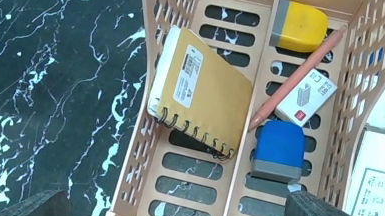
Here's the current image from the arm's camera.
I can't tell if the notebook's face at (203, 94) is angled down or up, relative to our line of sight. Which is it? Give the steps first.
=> Normal (right, down, forward): (0.70, -0.08, -0.71)
Result: up
